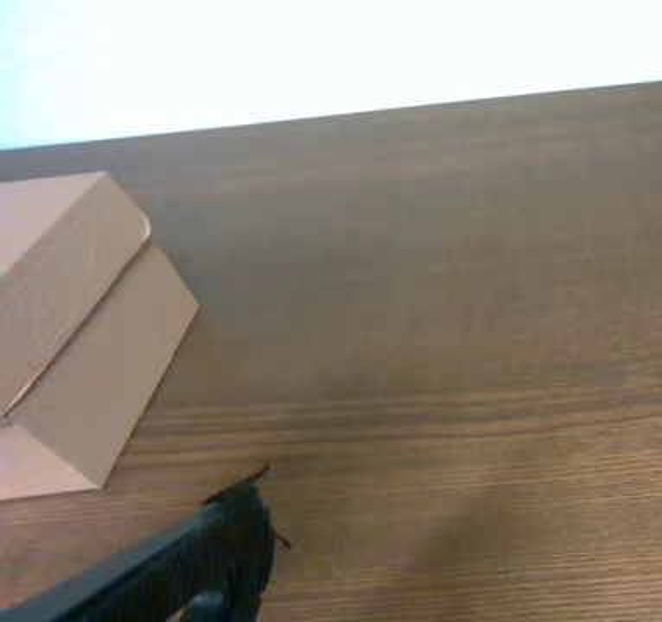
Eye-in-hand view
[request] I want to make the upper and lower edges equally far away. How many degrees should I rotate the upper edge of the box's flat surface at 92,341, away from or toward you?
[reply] turn it toward me by 6 deg
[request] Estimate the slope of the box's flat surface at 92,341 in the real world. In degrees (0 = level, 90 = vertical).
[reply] 87 deg
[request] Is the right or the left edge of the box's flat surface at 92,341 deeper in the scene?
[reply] right
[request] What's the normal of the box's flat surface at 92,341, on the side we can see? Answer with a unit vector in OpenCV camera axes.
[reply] x=0.95, y=-0.08, z=-0.32
